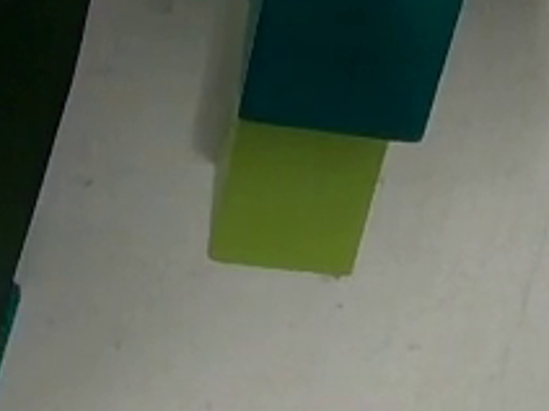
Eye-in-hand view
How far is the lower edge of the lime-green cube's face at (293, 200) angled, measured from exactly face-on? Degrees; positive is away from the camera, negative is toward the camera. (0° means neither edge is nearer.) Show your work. Normal (right, down, forward): x=0.01, y=0.63, z=-0.77
Result: 39
